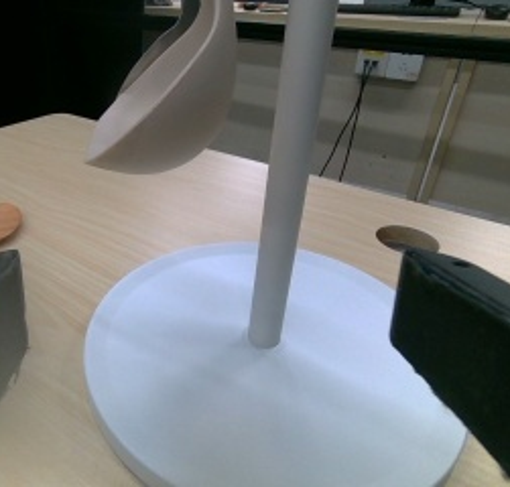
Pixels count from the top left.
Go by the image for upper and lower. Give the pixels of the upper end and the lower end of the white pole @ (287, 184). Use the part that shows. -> (315, 0) and (262, 348)
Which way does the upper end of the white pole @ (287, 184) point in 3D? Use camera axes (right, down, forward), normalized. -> (0.10, -0.86, -0.51)
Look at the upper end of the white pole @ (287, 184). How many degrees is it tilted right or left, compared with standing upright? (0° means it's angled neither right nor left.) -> 1° right.
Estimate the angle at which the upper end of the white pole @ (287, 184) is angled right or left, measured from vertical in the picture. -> 9° right.
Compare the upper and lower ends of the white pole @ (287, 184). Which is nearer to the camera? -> The upper end.
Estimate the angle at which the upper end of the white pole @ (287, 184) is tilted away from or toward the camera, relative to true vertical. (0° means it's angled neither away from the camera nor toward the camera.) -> 1° toward the camera.
